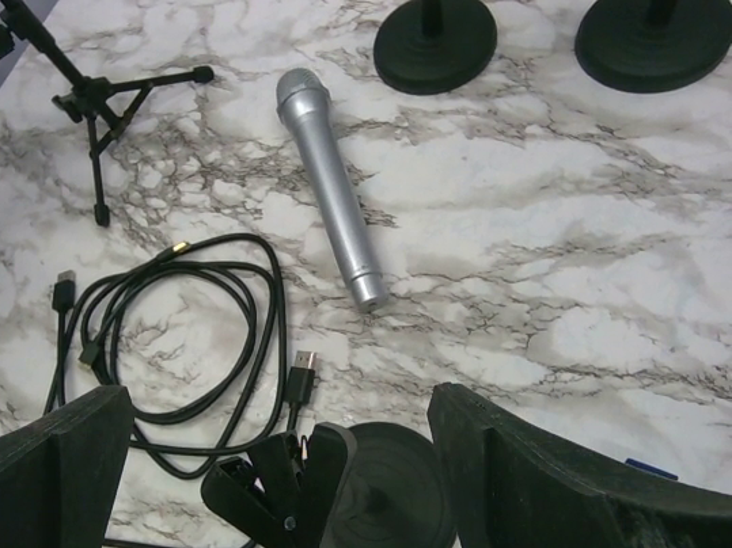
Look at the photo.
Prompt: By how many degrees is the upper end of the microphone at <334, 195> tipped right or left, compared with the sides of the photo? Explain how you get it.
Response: Ends: upper <290, 70>; lower <374, 309>
Result: 19° left

